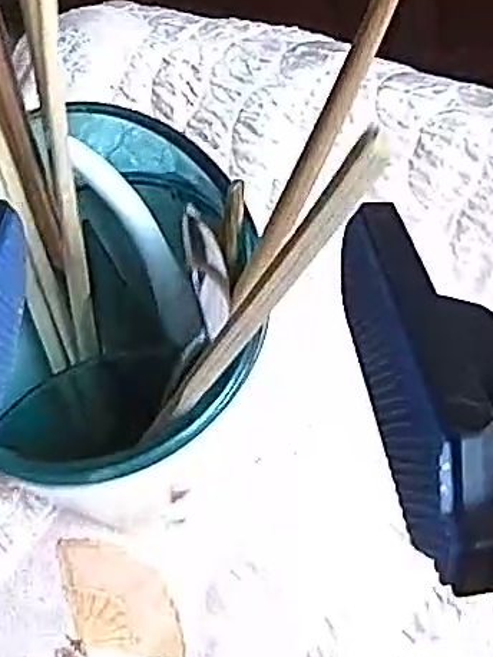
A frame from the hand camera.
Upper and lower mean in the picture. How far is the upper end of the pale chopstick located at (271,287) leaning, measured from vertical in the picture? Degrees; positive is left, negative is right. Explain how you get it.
Ends: upper (385,133); lower (150,437)
Result: -38
